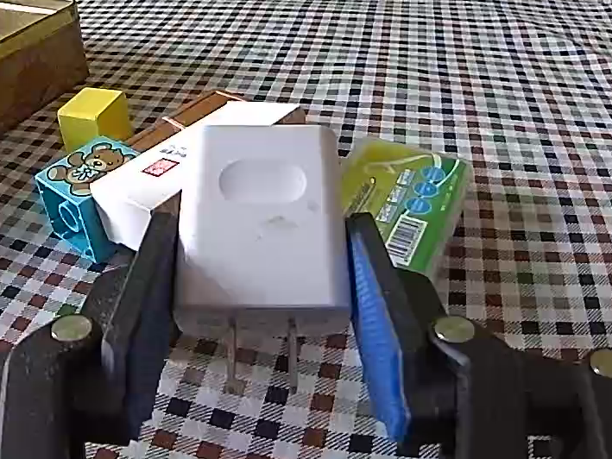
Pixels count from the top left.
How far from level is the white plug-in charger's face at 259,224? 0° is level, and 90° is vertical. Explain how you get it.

Normal (right, down, forward): (0.07, -0.46, -0.88)
Up: (0.01, -0.73, -0.68)
Result: 20 degrees.

